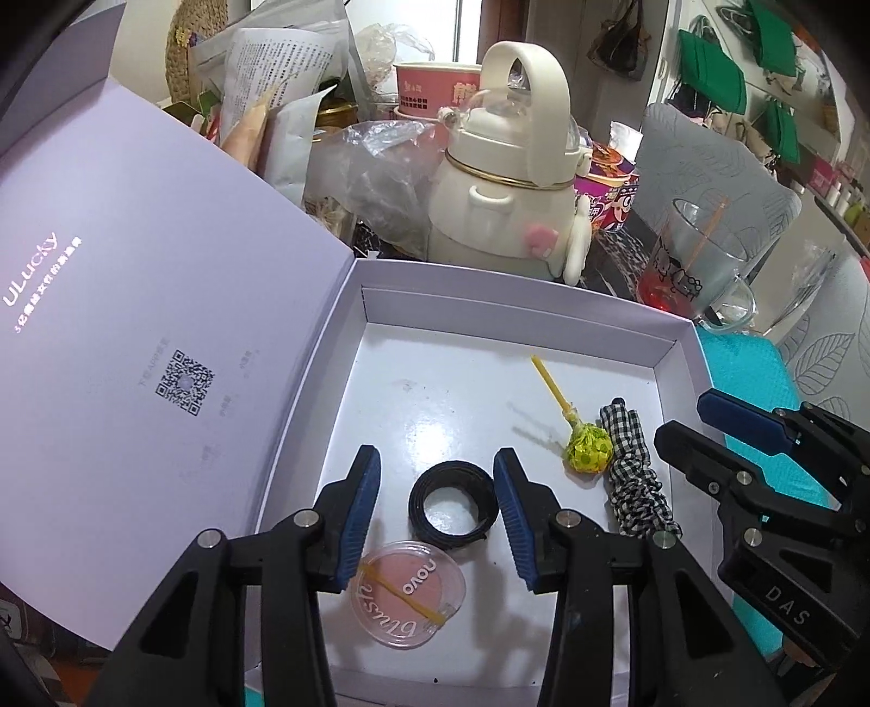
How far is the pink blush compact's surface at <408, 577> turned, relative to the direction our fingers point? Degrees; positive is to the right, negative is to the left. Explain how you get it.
Normal (right, down, forward): x=0.08, y=-0.51, z=-0.85
Fingers: x=-0.02, y=-0.22, z=0.97
Result: 5
